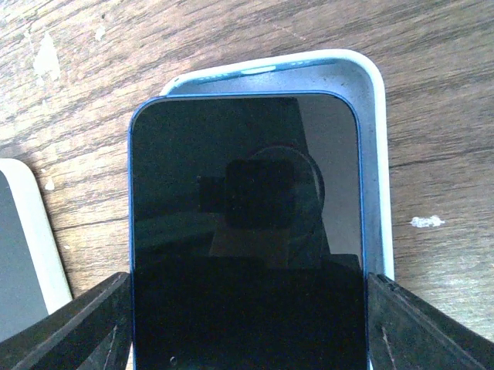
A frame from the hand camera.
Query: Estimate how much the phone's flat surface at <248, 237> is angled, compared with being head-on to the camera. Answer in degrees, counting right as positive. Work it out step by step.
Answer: Normal (right, down, forward): (-0.07, -0.05, -1.00)
Result: -4
